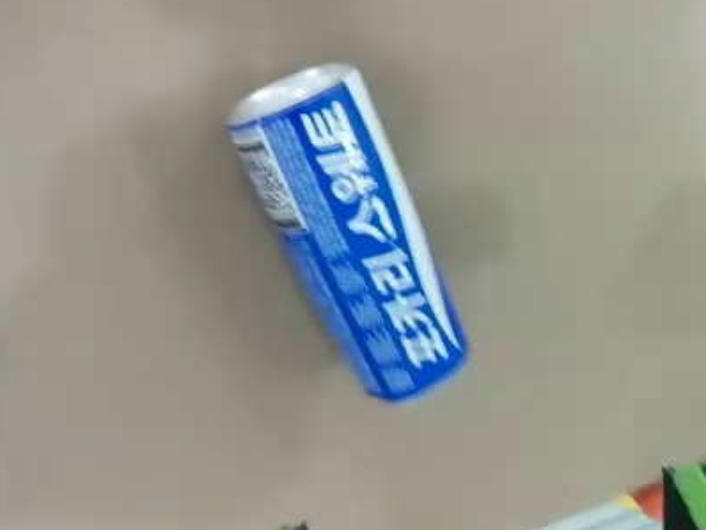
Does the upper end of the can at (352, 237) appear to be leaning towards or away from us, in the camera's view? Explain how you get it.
Ends: upper (281, 79); lower (425, 393)
Axis, lower to upper (right, down, forward): x=-0.40, y=-0.84, z=-0.37
Result: Towards us.
